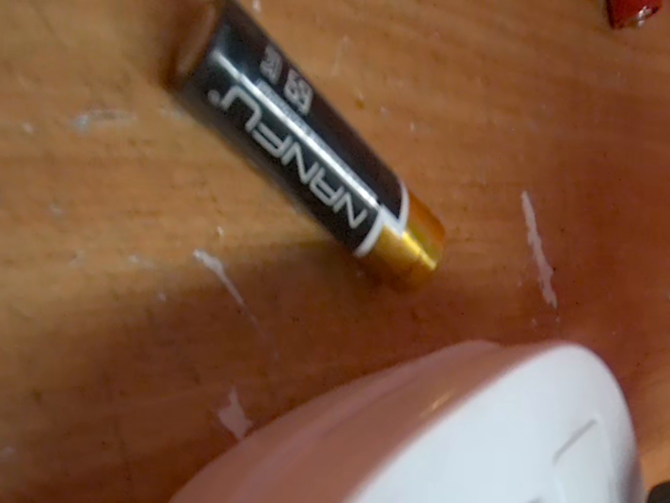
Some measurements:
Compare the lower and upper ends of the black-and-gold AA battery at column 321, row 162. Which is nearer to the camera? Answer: Upper
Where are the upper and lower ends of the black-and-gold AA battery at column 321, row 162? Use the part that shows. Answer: column 191, row 31 and column 431, row 272
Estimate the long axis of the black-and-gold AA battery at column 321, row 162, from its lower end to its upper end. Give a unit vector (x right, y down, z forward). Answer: x=-0.71, y=-0.54, z=-0.44
